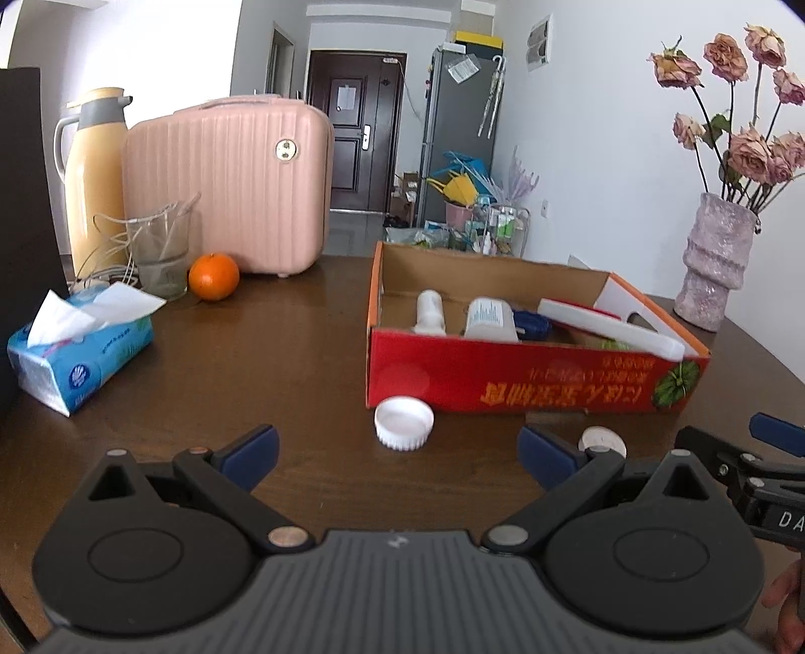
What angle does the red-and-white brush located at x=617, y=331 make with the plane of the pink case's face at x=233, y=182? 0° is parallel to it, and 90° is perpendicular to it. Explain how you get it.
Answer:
Ends: left x=538, y=305; right x=695, y=359
Axis, right to left (right, down, forward): [-0.16, -0.20, 0.97]
Other normal: [0.09, 0.49, -0.87]
Result: 72°
